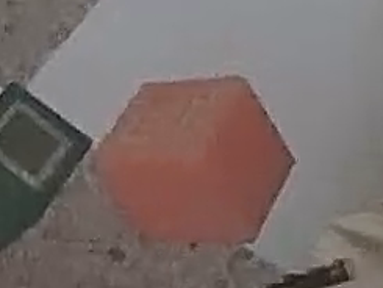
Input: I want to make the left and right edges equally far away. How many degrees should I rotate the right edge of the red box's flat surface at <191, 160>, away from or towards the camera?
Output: Turn it away from the camera by 5°.
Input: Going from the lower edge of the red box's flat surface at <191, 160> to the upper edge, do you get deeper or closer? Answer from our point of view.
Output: Deeper.
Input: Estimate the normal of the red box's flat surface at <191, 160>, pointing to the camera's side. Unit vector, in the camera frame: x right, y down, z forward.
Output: [-0.09, -0.35, -0.93]
